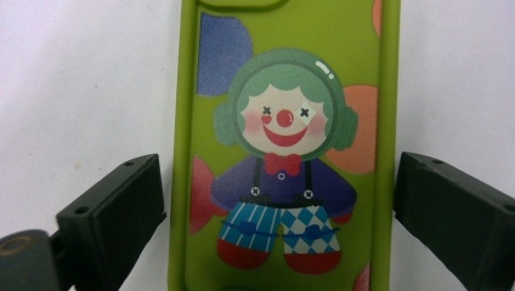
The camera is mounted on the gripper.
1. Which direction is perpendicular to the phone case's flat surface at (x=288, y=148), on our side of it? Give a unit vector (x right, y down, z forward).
[-0.07, -0.02, -1.00]
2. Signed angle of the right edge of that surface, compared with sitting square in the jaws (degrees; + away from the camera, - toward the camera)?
-4
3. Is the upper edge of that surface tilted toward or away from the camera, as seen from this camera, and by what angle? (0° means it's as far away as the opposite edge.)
0 deg
